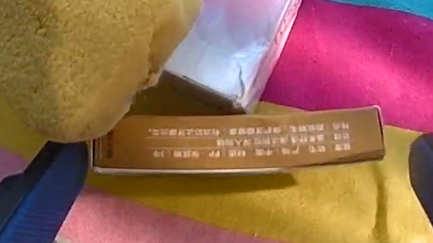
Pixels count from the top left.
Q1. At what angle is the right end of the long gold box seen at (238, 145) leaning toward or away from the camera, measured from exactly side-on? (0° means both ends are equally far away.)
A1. 2 degrees toward

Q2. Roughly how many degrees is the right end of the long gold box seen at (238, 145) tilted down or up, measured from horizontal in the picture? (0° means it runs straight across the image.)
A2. 3 degrees up

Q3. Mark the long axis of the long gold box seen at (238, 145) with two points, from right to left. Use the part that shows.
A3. (384, 133) and (91, 146)

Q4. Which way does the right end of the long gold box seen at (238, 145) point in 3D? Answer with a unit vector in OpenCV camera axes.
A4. x=1.00, y=-0.04, z=-0.08

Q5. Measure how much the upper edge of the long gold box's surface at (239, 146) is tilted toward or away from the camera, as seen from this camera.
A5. 7 degrees away

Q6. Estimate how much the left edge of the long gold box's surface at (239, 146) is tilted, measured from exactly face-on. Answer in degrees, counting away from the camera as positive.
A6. 2

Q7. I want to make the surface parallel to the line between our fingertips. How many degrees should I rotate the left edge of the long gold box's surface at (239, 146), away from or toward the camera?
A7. turn it 1 degree toward the camera

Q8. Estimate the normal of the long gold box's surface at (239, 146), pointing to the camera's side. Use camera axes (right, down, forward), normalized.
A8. x=-0.08, y=-0.18, z=-0.98

